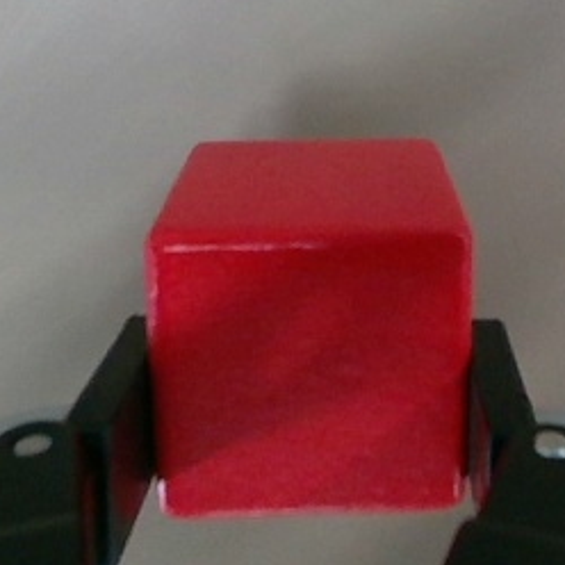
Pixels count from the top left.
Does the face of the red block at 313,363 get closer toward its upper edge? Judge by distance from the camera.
yes

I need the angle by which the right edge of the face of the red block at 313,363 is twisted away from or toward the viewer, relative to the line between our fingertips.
0 degrees

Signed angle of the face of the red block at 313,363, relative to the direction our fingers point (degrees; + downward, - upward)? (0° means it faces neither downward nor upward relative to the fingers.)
6

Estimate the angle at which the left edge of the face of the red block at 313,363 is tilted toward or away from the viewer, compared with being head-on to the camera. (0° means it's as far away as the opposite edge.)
away from the viewer by 4 degrees

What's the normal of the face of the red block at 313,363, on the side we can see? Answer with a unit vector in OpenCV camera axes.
x=-0.09, y=0.45, z=-0.89

